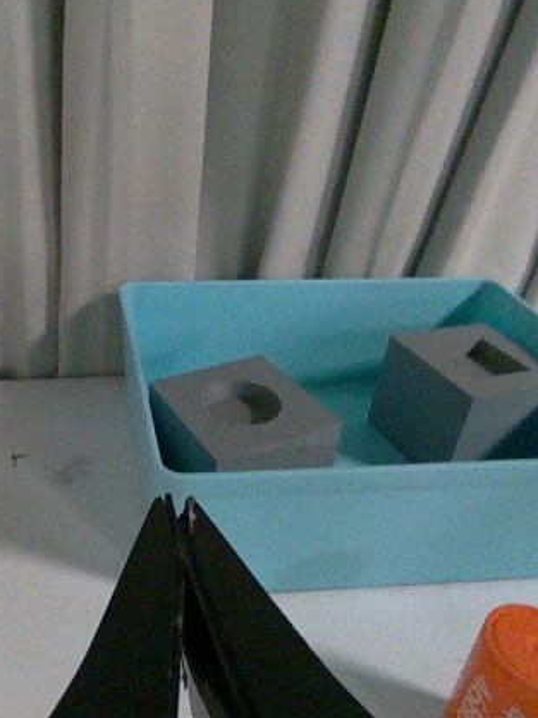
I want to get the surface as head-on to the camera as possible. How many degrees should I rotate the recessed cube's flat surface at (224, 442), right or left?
turn it 8 degrees left
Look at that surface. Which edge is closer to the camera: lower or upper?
the lower edge
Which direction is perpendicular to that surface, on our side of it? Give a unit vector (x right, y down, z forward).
[0.11, -0.84, -0.53]
